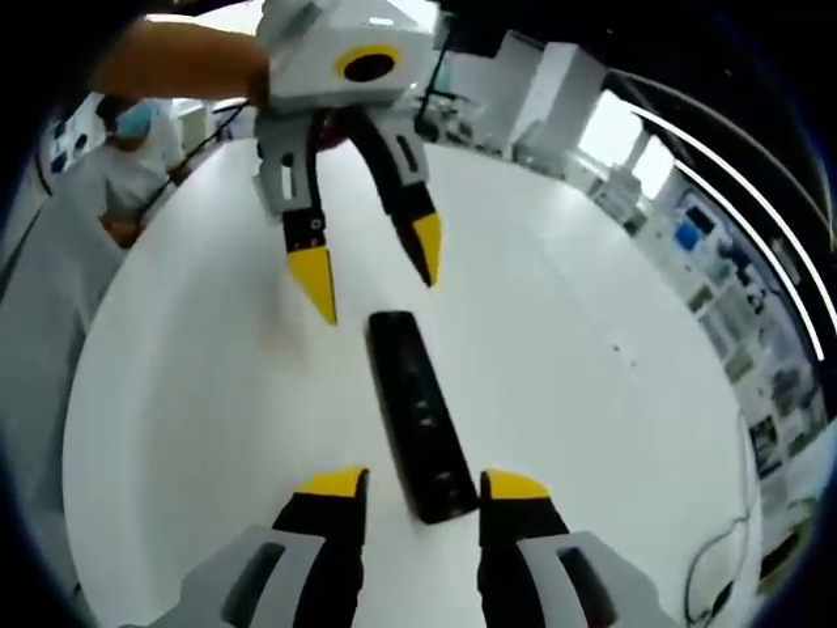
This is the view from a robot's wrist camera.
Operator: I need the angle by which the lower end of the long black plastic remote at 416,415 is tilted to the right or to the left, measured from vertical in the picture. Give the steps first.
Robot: Ends: lower 450,518; upper 385,310
Result: Right by 17°.
